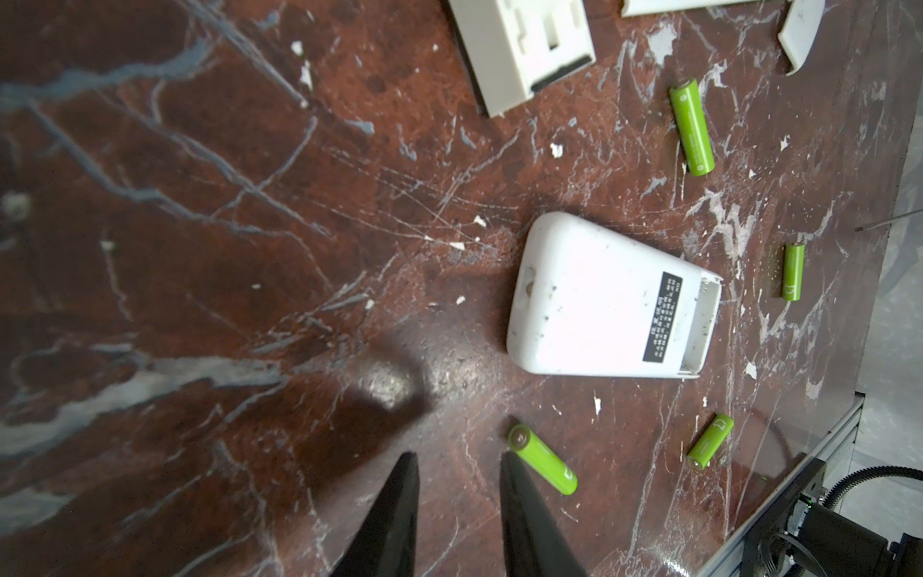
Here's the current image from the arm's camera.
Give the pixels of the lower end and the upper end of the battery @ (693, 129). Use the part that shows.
(703, 175) and (682, 82)
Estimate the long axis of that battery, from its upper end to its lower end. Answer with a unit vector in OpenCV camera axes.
x=0.55, y=0.70, z=0.46
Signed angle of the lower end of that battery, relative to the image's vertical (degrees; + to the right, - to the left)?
13
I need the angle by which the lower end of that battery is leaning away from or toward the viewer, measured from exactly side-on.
away by 24 degrees
